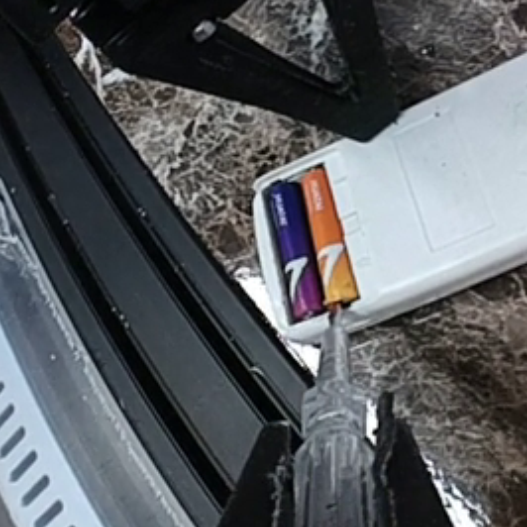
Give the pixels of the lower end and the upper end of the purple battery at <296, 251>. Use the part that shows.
<311, 319> and <281, 182>
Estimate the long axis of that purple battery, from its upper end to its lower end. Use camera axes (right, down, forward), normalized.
x=0.17, y=0.92, z=-0.37
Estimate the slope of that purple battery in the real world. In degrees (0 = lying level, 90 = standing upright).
1°
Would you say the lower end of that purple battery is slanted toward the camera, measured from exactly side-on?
Yes
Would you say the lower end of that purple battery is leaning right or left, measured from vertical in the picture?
Right
